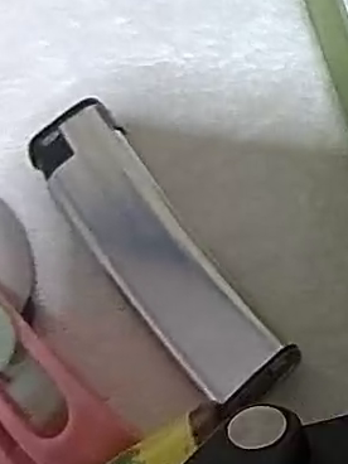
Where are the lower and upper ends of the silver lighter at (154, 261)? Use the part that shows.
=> (265, 395) and (58, 116)
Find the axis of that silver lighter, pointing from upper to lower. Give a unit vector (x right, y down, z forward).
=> [0.55, 0.68, -0.49]
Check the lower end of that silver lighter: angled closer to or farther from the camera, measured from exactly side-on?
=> closer
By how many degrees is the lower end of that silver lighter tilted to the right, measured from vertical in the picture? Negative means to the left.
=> 37
